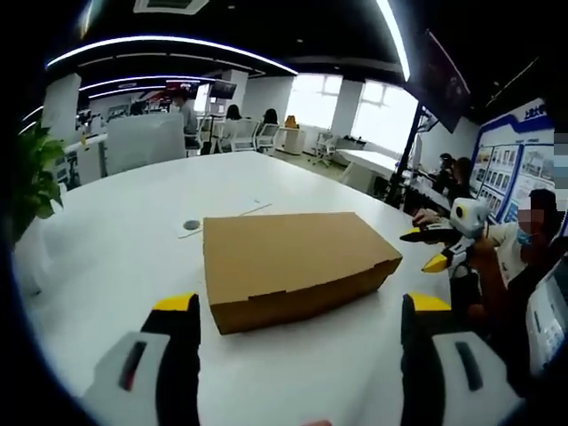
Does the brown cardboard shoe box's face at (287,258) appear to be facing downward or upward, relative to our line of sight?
Upward
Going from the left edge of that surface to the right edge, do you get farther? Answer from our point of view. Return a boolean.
True
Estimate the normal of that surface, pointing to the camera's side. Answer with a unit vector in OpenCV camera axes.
x=0.16, y=-0.86, z=-0.49
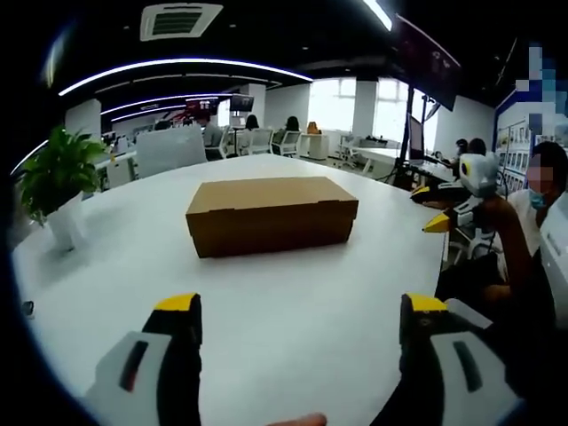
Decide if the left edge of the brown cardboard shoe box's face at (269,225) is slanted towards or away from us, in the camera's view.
Towards us
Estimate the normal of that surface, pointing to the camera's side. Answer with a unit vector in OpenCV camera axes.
x=0.22, y=0.47, z=-0.85
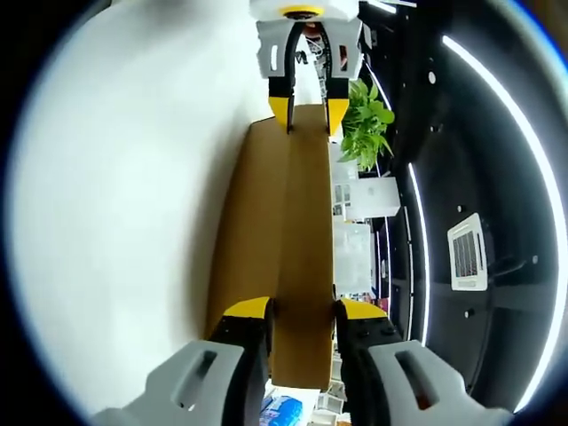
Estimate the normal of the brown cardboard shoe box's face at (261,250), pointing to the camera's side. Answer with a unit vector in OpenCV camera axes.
x=-0.39, y=-0.46, z=-0.80
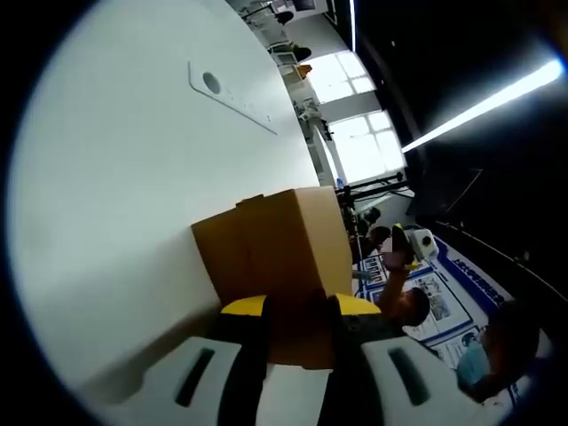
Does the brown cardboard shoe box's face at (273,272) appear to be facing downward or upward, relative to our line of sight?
Downward
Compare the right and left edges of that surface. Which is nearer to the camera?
The right edge
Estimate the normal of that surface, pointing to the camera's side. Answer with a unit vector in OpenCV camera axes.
x=-0.27, y=0.09, z=-0.96
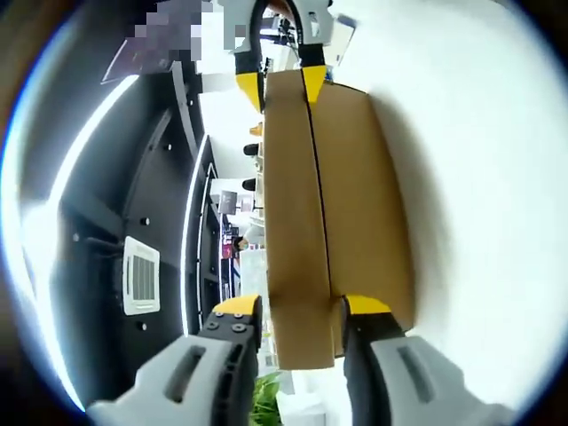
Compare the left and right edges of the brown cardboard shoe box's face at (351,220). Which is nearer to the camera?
The left edge
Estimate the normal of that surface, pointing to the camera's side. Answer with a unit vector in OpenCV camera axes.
x=0.20, y=-0.27, z=-0.94
